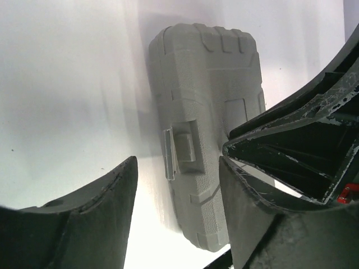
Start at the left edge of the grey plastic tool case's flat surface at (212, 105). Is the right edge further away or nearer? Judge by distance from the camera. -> Further away
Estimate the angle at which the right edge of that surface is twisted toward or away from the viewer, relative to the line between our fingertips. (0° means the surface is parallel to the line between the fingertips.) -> Away by 38°
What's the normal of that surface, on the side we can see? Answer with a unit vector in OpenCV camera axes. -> [0.61, -0.03, -0.79]
